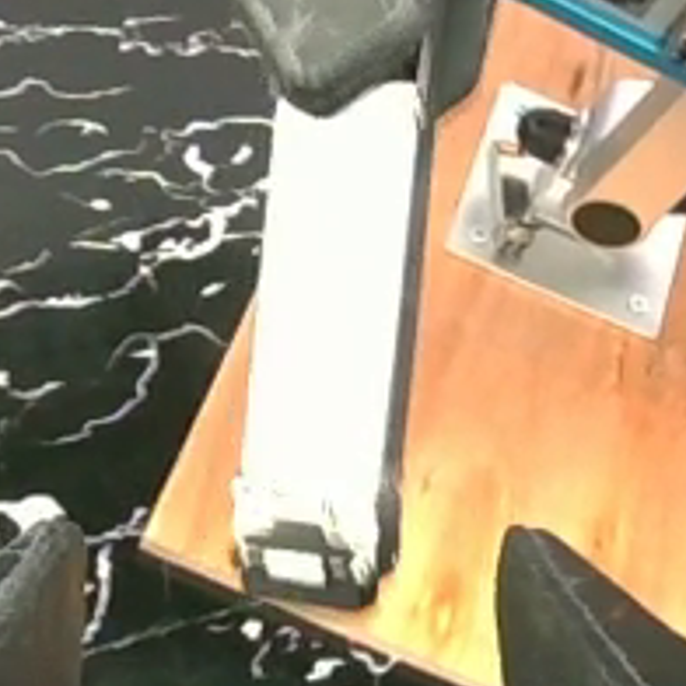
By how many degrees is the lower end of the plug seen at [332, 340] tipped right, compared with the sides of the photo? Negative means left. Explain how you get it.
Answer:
Ends: lower [299, 601]; upper [364, 76]
Result: -7
